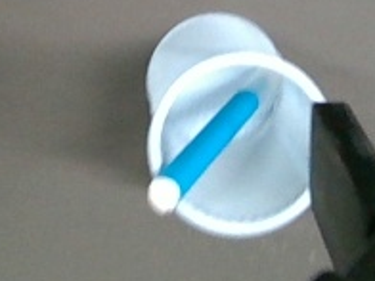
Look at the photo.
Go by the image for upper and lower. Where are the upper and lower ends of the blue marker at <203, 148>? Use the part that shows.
<254, 93> and <151, 205>
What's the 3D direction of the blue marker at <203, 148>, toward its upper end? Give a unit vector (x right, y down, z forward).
[0.52, -0.50, 0.69]
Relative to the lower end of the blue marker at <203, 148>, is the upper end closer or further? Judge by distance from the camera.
Further
